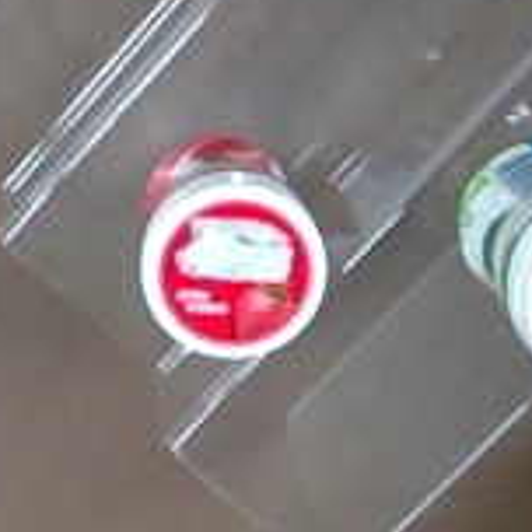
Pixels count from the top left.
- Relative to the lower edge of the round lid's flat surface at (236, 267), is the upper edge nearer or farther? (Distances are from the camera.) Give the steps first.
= Normal (right, down, forward): [0.14, 0.28, -0.95]
Result: nearer
